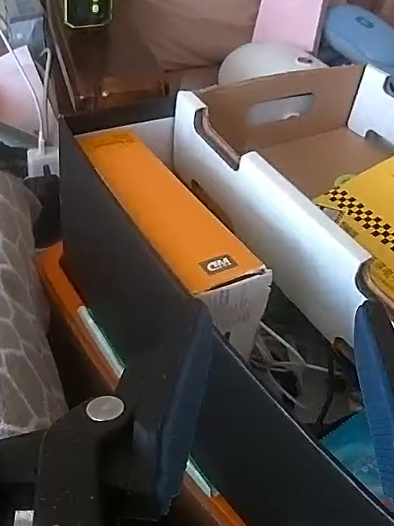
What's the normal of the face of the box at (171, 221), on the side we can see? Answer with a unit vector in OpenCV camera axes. x=0.08, y=-0.75, z=-0.66
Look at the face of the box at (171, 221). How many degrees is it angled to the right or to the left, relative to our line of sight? 6 deg right
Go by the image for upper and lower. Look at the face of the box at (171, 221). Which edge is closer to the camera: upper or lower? lower
